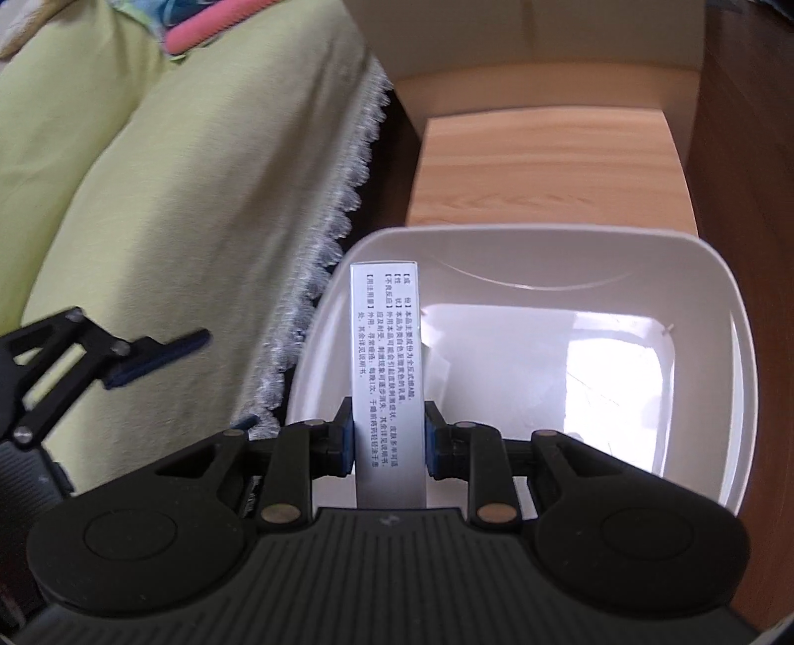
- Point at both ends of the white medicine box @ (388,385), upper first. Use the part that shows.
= (386,261) and (390,509)
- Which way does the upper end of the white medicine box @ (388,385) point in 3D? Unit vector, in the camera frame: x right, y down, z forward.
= [-0.02, -0.99, 0.16]
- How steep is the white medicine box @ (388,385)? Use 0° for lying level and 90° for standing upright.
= 12 deg
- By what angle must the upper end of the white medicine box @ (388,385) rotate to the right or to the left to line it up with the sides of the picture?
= turn it right by 1 deg
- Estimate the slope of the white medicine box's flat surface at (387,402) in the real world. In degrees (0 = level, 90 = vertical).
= 30 deg
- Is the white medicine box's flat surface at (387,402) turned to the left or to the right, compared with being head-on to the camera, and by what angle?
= right by 3 deg
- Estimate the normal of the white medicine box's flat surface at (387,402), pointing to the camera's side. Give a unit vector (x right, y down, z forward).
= [0.08, -0.16, -0.98]
